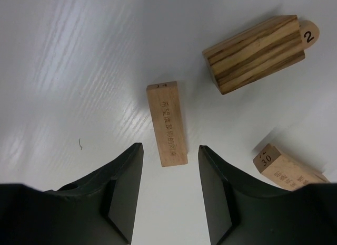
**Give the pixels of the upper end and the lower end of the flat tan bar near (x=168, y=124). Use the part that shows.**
(x=160, y=82) and (x=176, y=166)

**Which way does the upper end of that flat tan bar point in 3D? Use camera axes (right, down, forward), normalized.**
x=-0.17, y=-0.90, z=-0.40

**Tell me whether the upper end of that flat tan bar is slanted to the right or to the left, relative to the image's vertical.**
Left

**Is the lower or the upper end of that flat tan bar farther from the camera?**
Lower

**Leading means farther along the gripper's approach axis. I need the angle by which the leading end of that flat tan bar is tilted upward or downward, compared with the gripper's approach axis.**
Up by 65 degrees

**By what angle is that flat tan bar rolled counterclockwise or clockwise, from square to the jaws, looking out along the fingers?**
CCW by 10 degrees

